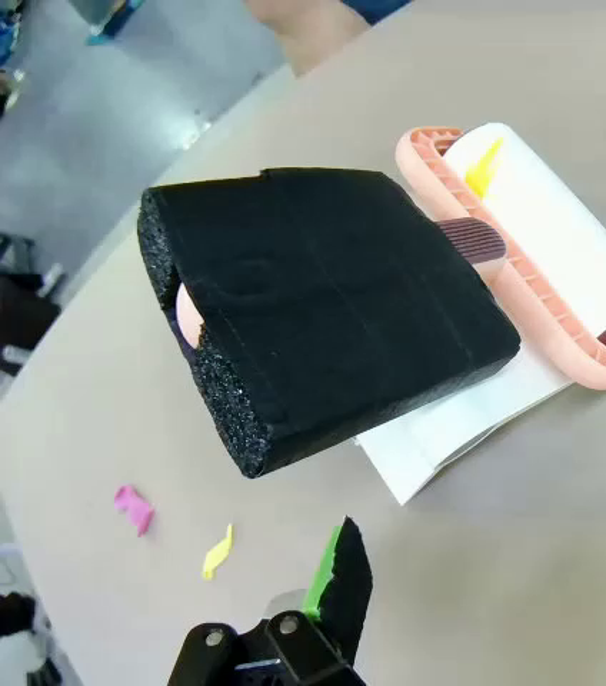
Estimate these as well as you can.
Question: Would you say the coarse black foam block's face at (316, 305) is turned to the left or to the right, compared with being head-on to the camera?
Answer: Right.

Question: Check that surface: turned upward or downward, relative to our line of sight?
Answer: Up.

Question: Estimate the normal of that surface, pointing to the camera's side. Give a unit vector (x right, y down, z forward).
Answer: [0.30, -0.53, -0.79]

